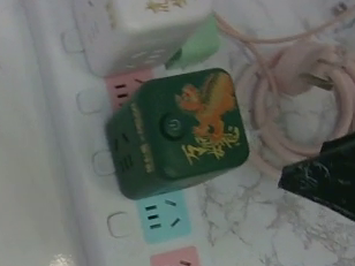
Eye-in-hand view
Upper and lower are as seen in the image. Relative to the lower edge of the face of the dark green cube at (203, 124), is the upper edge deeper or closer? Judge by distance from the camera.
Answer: deeper
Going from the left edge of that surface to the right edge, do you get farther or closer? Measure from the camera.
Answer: farther
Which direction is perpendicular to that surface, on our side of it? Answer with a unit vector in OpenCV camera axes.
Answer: (0.46, -0.31, -0.83)
